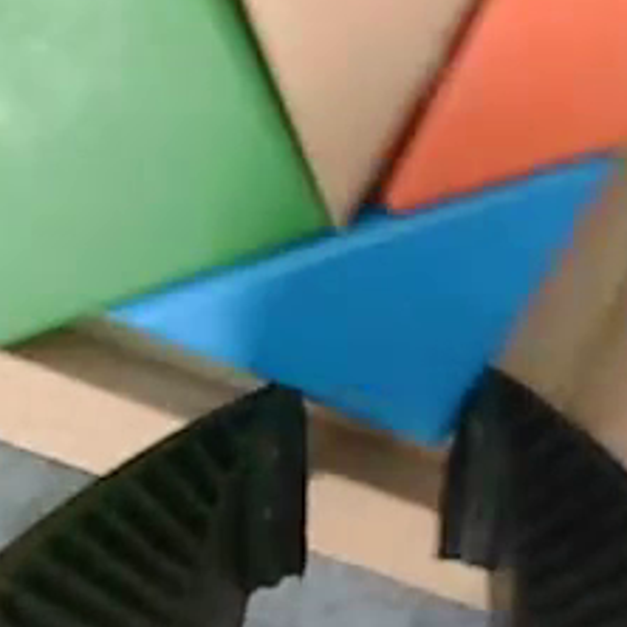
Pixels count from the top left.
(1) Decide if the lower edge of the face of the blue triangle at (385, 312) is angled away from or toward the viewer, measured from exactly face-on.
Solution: away from the viewer
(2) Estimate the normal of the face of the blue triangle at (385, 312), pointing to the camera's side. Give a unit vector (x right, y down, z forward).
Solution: x=-0.02, y=0.60, z=-0.80
